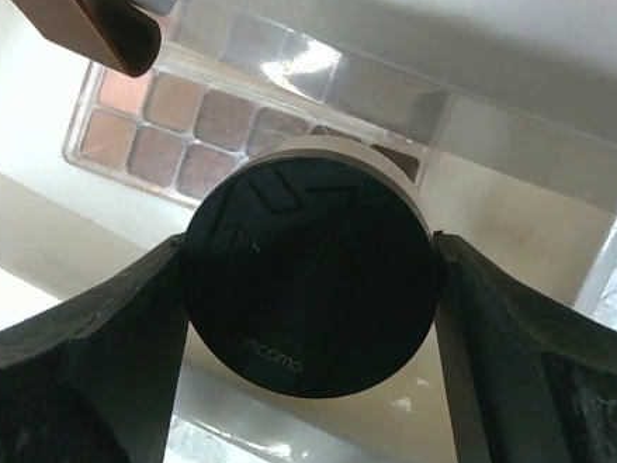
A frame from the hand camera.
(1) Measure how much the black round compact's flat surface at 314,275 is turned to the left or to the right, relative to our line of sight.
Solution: 9 degrees to the left
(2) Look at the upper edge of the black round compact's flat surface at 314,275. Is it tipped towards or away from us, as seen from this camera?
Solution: Towards us
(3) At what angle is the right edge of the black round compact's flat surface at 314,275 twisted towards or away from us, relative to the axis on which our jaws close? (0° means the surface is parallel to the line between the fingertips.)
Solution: 5 degrees towards us
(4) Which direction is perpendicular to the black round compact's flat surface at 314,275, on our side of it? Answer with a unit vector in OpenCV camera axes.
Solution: x=-0.16, y=0.24, z=-0.96
